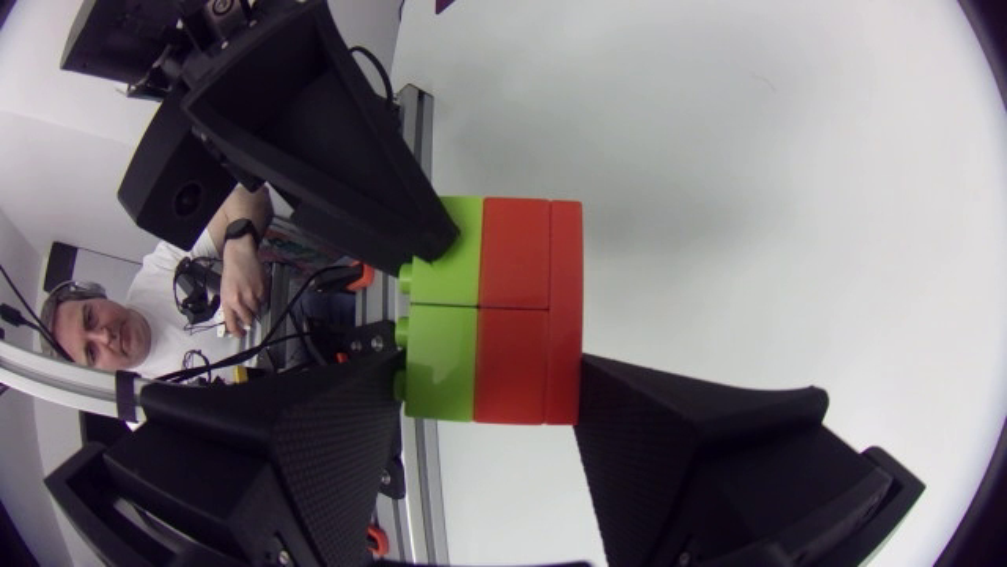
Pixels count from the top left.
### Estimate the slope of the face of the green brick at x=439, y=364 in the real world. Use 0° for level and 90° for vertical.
39°

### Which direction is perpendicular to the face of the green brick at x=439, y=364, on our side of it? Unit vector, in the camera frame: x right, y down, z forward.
(-0.02, -0.14, -0.99)

